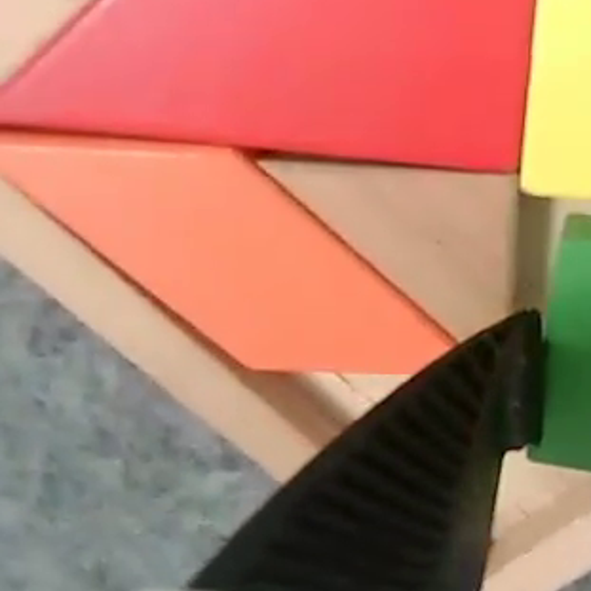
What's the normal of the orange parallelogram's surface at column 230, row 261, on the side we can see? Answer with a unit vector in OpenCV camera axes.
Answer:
x=-0.24, y=0.50, z=-0.84
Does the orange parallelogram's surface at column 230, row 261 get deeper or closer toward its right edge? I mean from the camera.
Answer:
closer
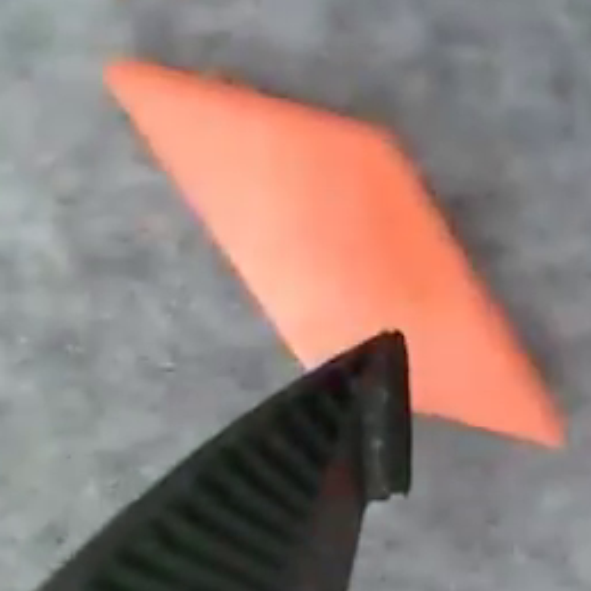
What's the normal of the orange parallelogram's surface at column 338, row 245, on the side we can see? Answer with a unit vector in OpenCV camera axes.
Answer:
x=-0.18, y=0.43, z=-0.89
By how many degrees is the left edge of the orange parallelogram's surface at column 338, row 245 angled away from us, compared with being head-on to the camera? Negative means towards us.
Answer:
9
